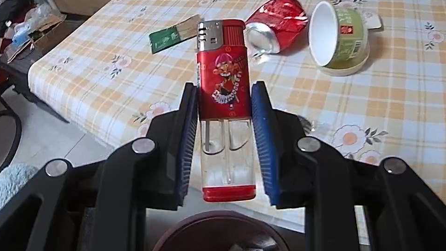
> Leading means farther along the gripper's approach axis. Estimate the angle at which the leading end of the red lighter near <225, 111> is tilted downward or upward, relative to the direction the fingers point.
51° up.
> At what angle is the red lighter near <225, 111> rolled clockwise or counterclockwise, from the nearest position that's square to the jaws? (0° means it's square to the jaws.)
5° CCW.
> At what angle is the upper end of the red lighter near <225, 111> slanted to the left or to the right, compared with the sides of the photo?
4° left.
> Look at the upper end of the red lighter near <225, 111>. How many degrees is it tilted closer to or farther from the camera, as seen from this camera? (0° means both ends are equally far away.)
7° farther.
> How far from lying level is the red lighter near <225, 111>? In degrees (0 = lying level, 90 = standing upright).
32°.
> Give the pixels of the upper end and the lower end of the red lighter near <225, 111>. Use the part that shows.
<219, 19> and <232, 201>
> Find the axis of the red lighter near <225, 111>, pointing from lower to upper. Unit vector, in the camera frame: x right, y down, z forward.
x=-0.07, y=-1.00, z=0.06
